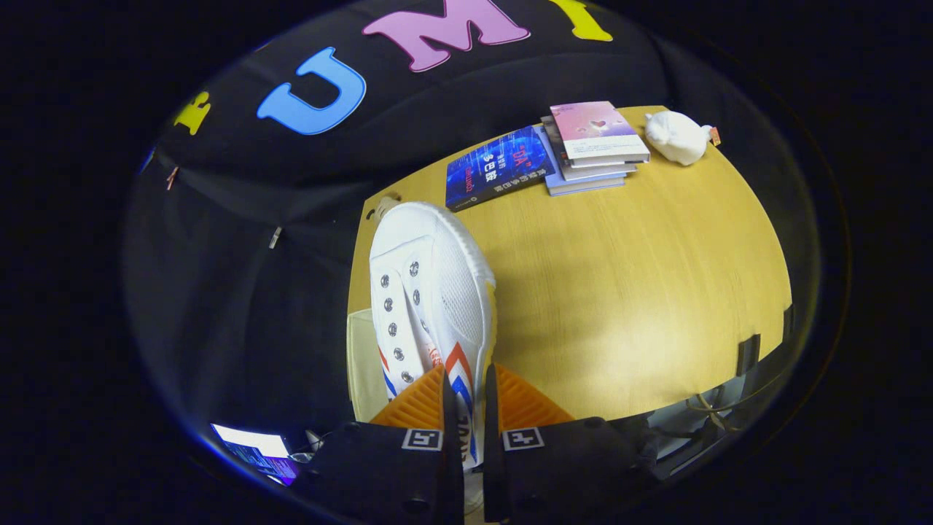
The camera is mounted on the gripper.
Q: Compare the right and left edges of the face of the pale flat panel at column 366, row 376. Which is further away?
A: the right edge
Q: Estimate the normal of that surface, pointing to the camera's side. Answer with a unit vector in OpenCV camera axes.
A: [0.75, -0.32, -0.58]
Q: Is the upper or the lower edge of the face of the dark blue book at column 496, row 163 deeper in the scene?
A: the upper edge
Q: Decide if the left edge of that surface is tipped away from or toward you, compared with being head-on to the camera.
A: away from me
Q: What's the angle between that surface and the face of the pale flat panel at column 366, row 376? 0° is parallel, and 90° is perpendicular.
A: 85 degrees
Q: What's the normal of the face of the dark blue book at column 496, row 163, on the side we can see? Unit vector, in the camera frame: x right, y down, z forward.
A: [-0.60, -0.30, -0.74]
